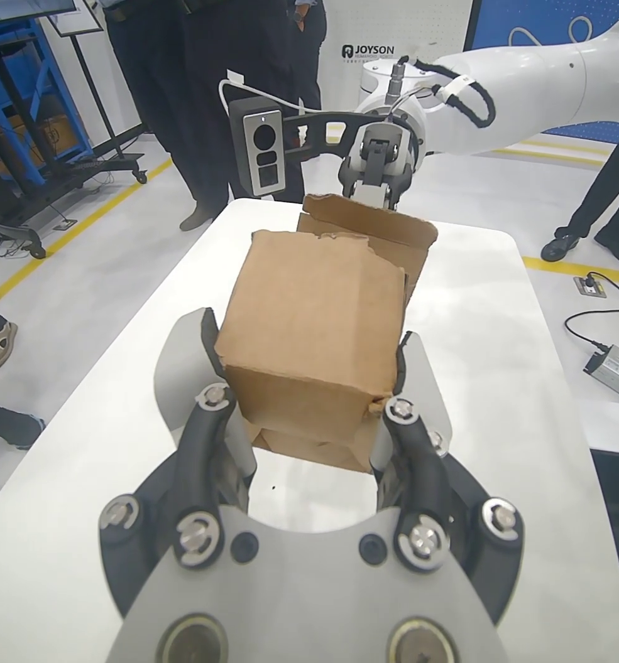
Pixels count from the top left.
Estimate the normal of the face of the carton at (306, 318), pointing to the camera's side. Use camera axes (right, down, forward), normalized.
(-0.02, -0.42, -0.91)

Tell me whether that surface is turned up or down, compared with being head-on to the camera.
up

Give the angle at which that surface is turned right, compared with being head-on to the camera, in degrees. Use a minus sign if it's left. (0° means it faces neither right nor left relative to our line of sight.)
-2

